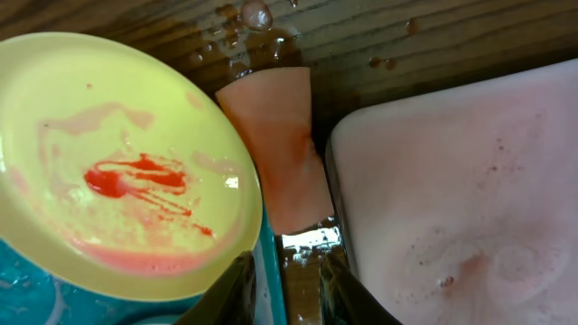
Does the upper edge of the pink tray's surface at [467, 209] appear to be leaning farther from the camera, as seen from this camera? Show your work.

Normal (right, down, forward): (-0.04, 0.33, -0.94)
Result: no

